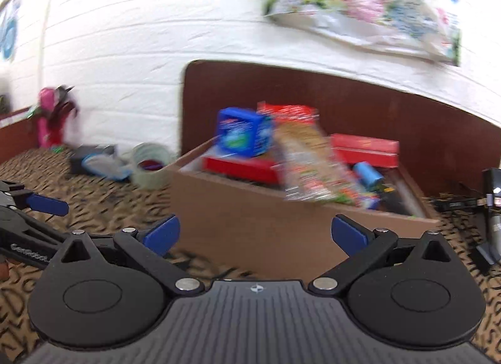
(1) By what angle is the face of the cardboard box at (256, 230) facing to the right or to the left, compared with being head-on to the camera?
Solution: Left by 19°.
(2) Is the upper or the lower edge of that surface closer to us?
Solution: Upper.
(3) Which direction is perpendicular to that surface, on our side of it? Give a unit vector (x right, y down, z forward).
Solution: x=-0.29, y=0.42, z=-0.86
